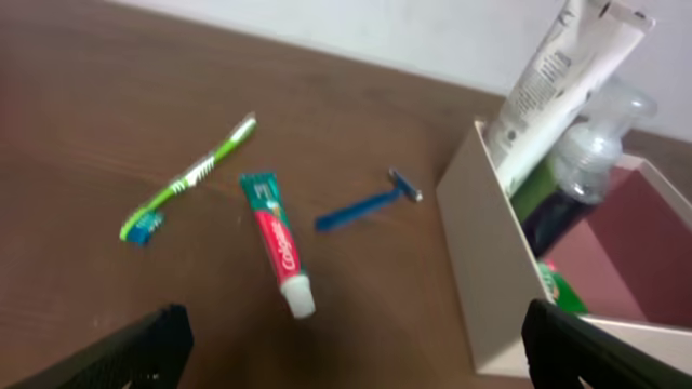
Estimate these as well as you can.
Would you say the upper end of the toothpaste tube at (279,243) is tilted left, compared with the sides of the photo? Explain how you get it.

Ends: upper (254,171); lower (306,317)
Result: yes

